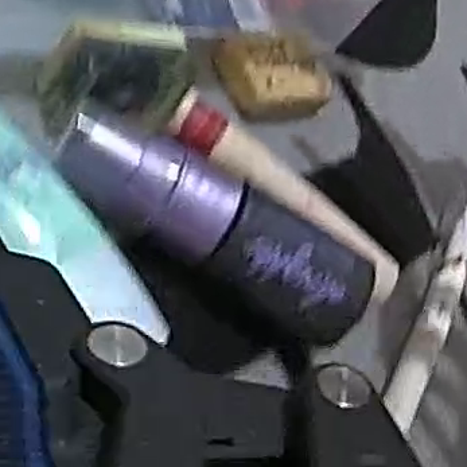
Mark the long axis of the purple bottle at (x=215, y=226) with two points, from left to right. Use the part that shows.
(x=64, y=135) and (x=361, y=316)
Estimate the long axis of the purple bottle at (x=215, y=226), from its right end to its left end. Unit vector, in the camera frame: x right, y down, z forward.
x=-0.83, y=-0.49, z=-0.27
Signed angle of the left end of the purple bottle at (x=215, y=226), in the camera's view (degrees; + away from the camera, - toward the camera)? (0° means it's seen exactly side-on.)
-15
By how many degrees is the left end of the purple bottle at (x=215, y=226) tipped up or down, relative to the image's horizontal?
Up by 31°
